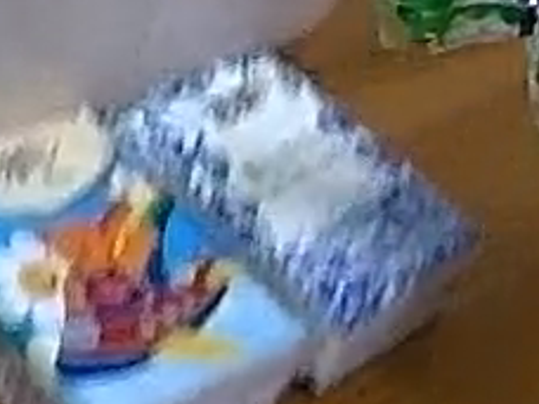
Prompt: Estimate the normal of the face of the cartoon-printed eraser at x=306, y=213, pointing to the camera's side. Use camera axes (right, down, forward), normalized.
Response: [0.32, -0.73, -0.61]

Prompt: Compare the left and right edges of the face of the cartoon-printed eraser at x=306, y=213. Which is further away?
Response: Right.

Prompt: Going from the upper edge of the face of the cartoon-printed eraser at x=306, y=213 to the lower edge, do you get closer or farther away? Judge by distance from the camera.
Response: Closer.

